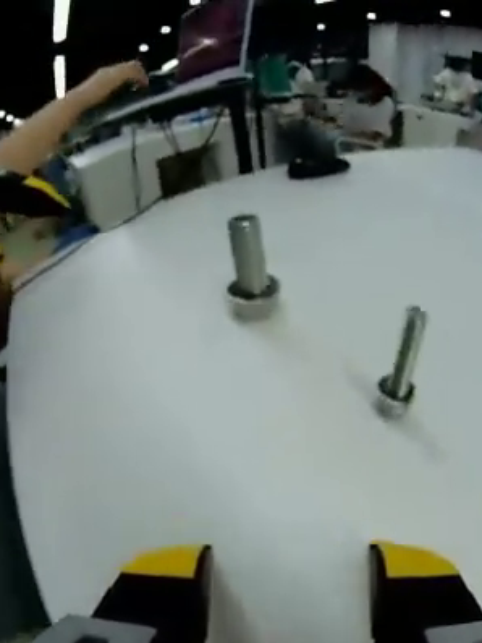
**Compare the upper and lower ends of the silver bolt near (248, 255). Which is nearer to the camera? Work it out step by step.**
Ends: lower (254, 296); upper (242, 215)
Axis, upper to lower (right, down, forward): (0.16, 0.78, 0.61)
Result: Upper.

